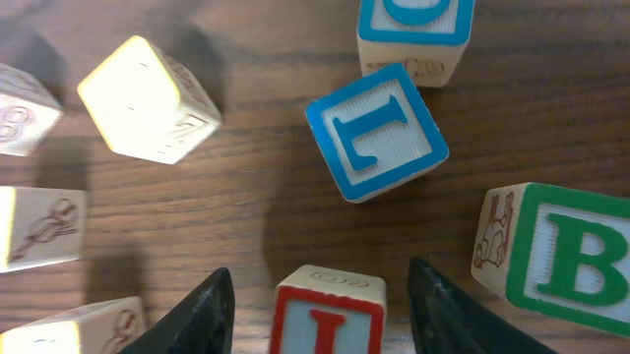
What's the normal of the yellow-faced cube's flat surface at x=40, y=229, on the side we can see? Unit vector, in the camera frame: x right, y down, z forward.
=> (0.98, 0.03, -0.18)
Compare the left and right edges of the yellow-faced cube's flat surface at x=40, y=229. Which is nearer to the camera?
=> The left edge.
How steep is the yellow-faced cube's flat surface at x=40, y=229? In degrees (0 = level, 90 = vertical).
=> 89°.
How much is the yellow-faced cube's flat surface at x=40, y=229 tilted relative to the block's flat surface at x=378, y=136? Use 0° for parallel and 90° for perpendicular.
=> 88°.
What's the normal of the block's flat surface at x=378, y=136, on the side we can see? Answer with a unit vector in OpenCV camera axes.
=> (-0.20, -0.11, -0.97)
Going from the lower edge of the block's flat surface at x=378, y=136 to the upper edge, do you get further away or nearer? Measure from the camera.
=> Further away.
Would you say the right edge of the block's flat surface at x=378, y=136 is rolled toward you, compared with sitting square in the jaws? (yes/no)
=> Yes.
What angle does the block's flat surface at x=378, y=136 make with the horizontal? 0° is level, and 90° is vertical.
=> 0°.
